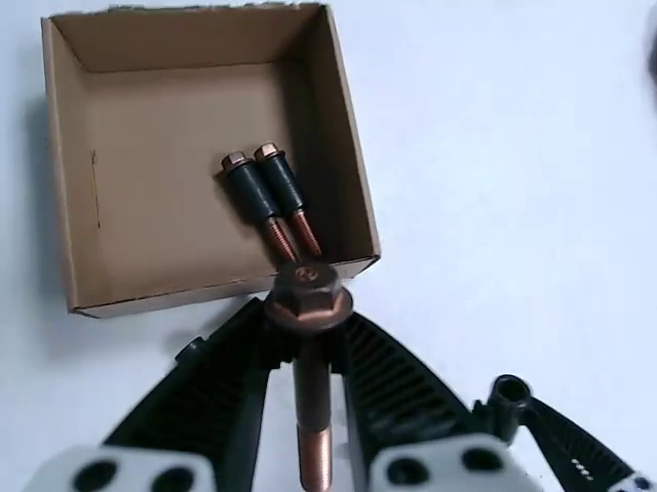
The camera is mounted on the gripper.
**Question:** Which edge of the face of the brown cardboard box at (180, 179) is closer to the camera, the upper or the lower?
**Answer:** lower

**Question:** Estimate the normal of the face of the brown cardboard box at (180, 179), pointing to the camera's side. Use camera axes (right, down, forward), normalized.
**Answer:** [0.15, -0.27, -0.95]

